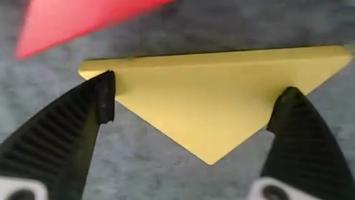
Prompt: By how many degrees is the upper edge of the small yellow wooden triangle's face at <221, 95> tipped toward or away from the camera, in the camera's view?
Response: 44° toward

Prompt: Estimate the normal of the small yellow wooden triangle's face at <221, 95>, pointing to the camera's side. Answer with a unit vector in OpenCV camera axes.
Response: x=0.07, y=0.69, z=-0.72

